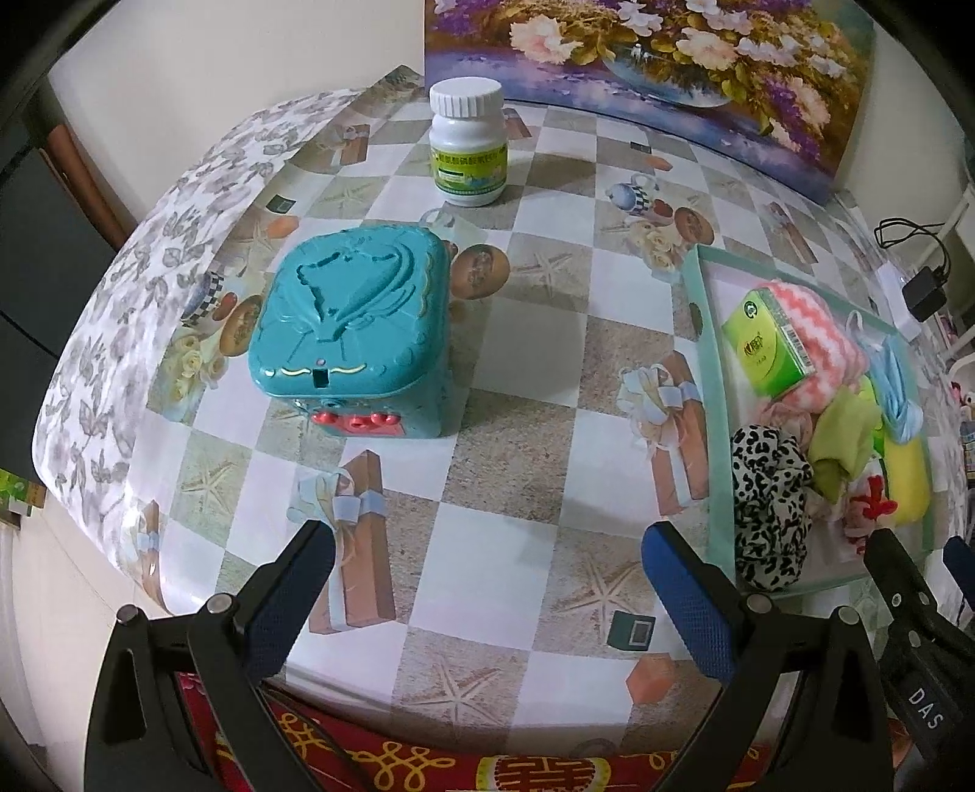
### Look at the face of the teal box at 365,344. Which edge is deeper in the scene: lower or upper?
the upper edge

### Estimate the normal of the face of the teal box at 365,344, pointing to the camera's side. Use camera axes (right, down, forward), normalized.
[0.01, -0.34, -0.94]

